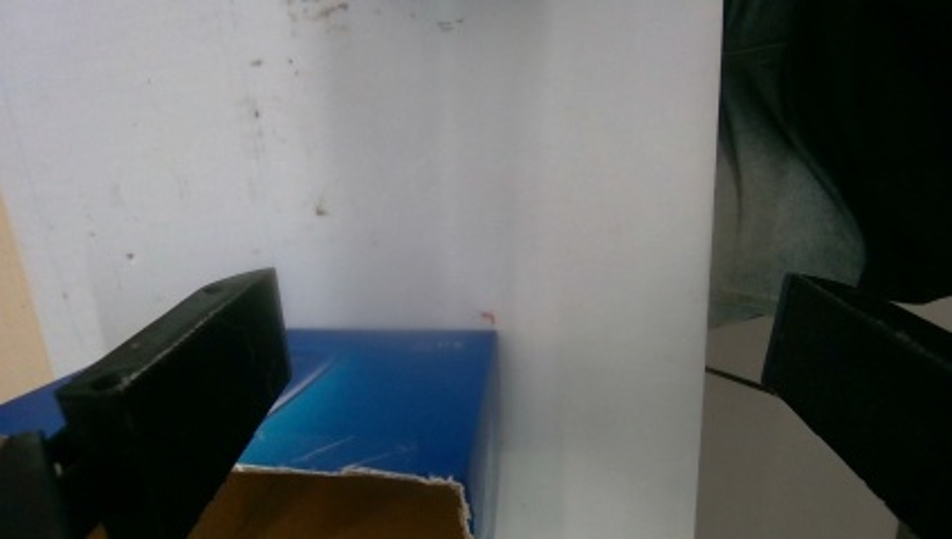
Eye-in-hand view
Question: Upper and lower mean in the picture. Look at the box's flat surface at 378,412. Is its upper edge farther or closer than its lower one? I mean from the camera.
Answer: Farther.

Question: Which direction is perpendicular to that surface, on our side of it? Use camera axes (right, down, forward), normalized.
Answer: x=-0.03, y=-0.98, z=-0.22

